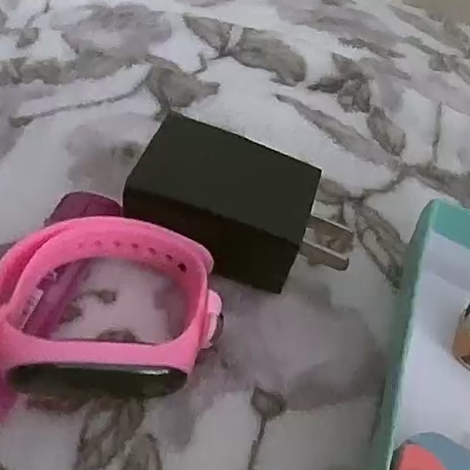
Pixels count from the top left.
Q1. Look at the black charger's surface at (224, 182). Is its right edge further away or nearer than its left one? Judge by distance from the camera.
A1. Further away.

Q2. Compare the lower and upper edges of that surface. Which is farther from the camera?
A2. Upper.

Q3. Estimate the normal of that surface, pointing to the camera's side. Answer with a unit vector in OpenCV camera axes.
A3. (0.22, -0.60, -0.77)

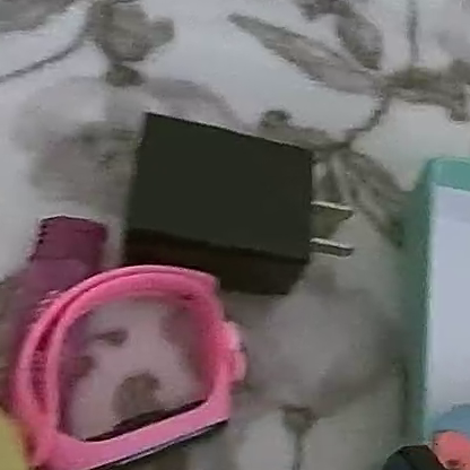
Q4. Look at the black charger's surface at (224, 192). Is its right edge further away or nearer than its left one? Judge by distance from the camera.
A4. Further away.

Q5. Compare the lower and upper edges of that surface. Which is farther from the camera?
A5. Upper.

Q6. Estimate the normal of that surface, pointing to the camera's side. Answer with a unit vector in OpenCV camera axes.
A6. (0.24, -0.40, -0.88)

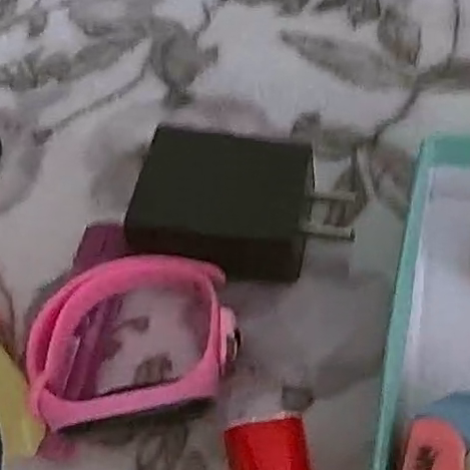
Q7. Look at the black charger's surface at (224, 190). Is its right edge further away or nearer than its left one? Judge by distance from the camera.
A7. Nearer.

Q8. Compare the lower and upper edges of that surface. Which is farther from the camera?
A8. Upper.

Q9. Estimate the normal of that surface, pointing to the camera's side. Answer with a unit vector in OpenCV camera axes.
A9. (-0.12, -0.45, -0.89)

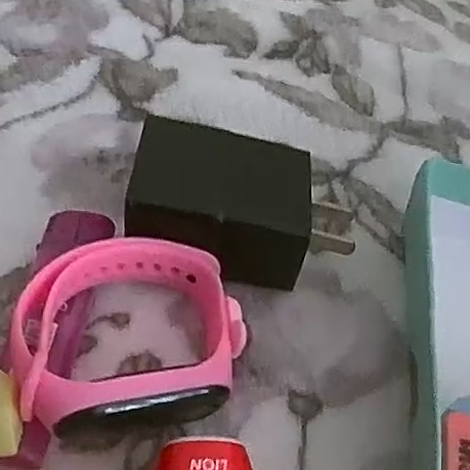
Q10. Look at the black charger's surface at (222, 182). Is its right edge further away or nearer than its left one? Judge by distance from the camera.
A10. Further away.

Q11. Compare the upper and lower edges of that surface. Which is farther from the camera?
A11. Upper.

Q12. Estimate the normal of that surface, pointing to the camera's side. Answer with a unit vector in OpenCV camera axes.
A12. (0.20, -0.62, -0.76)

